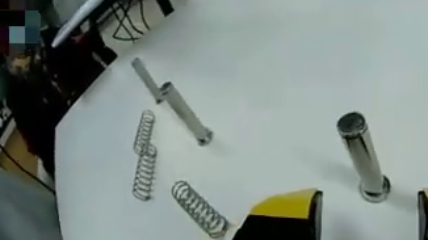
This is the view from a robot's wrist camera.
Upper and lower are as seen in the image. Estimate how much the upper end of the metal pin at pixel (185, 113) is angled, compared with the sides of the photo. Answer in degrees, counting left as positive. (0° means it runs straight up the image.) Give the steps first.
Ends: upper (163, 84); lower (209, 142)
Result: 39
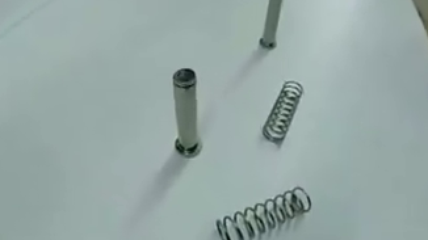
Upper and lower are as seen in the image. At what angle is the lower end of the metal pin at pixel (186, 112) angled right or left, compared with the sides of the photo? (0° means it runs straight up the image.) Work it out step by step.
Ends: lower (189, 156); upper (183, 68)
Result: right by 3°
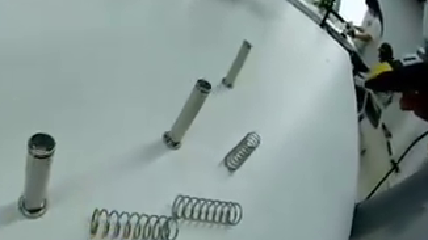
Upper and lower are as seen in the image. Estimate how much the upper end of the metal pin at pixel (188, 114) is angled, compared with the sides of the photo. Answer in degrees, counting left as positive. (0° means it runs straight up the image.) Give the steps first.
Ends: upper (207, 80); lower (168, 146)
Result: -31
